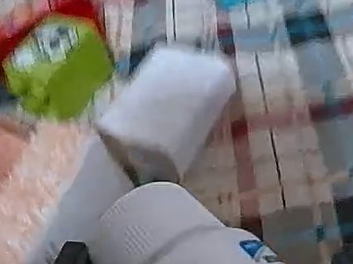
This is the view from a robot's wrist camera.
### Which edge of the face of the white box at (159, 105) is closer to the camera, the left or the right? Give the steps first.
Normal (right, down, forward): [-0.22, -0.61, -0.76]
Result: right

